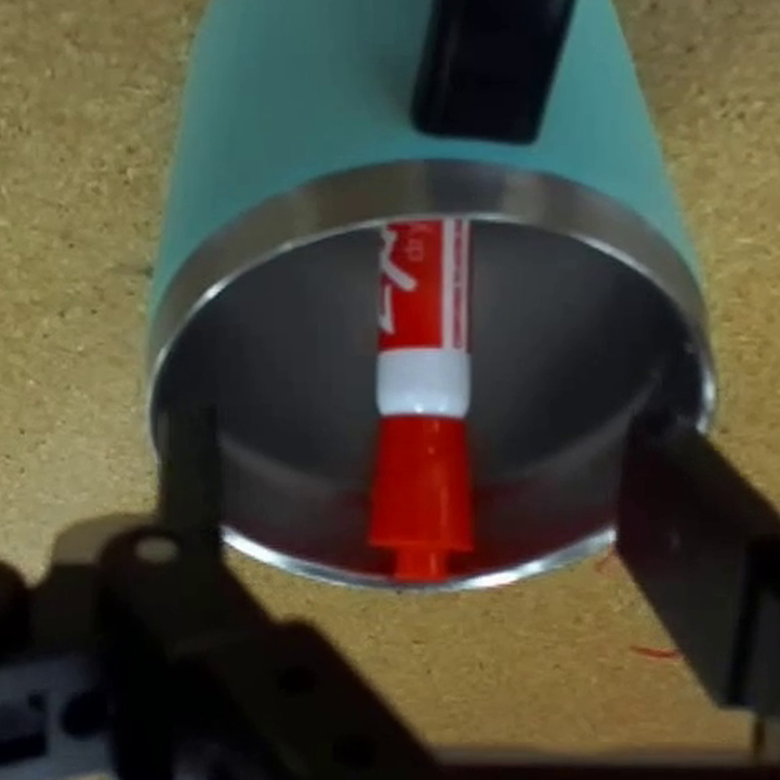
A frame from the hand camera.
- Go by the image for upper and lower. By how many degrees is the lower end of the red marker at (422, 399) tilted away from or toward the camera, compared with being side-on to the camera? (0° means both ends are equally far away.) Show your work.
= Ends: lower (421, 582); upper (423, 219)
Axis, upper to lower (right, down, forward): [-0.01, 0.99, -0.10]
Result: toward by 6°
